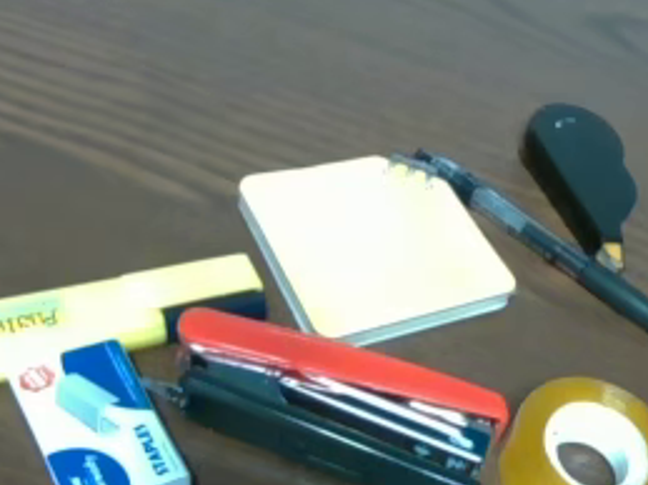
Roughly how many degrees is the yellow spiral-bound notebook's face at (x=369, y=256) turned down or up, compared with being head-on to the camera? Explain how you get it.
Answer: Normal (right, down, forward): [0.12, -0.69, -0.72]
Result: up by 43 degrees
